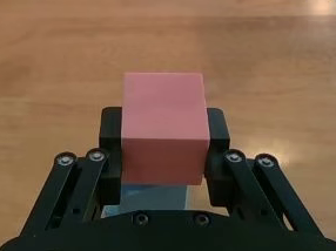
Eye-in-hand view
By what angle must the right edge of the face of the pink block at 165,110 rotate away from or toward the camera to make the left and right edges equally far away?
turn it toward the camera by 5 deg
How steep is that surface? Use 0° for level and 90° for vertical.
3 deg
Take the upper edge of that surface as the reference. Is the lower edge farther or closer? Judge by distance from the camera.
closer
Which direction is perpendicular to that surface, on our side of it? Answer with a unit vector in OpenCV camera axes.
[0.07, -0.61, -0.79]
